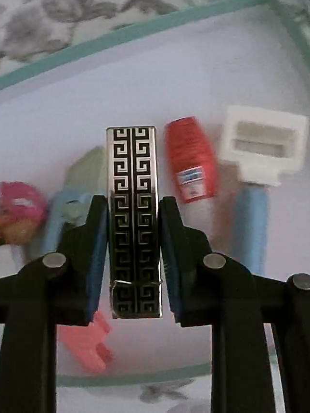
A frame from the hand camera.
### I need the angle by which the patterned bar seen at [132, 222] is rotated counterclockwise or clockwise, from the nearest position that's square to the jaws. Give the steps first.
Ends: upper [133, 126]; lower [131, 317]
Axis, lower to upper (right, down, forward): [0.00, -1.00, 0.02]
Fingers: [-0.08, -0.50, 0.86]
Result: Clockwise by 1°.

